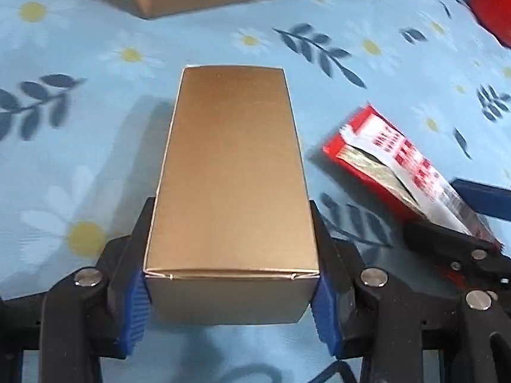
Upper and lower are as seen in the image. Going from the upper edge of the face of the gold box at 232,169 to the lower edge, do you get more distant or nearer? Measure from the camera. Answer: nearer
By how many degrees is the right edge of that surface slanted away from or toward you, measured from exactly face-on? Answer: away from me by 1 degree
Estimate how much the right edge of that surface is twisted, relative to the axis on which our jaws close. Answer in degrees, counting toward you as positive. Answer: 1
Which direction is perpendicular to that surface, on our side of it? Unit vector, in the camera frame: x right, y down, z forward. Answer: x=0.06, y=-0.63, z=-0.78
